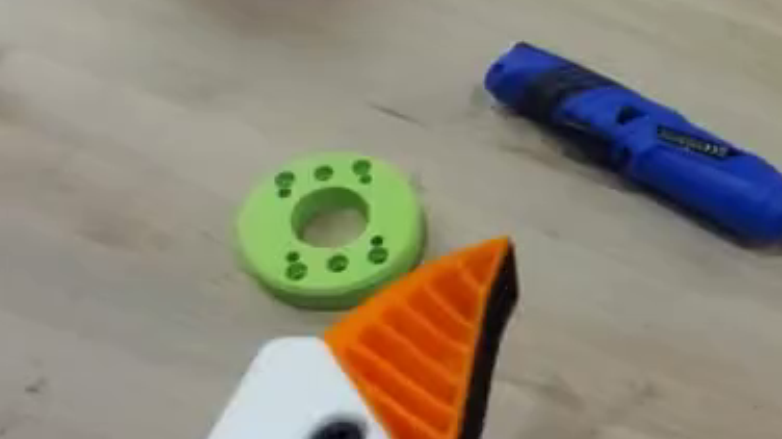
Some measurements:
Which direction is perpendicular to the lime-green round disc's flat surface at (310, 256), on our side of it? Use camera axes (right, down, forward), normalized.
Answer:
x=-0.12, y=-0.44, z=-0.89
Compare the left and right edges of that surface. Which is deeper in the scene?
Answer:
left
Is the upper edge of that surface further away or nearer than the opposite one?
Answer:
further away
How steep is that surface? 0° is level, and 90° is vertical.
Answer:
11°
